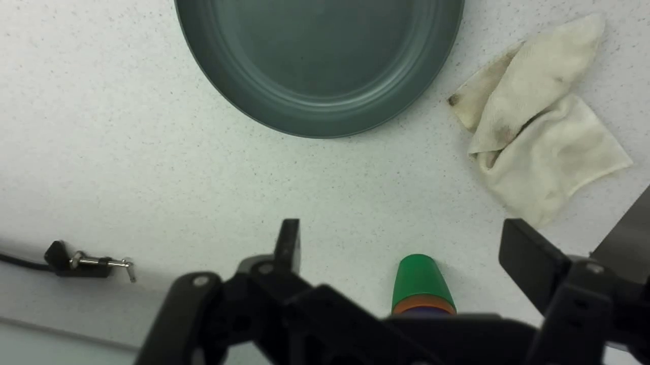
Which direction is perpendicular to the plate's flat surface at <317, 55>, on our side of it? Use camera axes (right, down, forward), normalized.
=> x=-0.10, y=0.50, z=-0.86
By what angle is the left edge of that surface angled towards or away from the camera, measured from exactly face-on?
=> 7° away
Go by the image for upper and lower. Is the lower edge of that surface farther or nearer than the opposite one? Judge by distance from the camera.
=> Farther
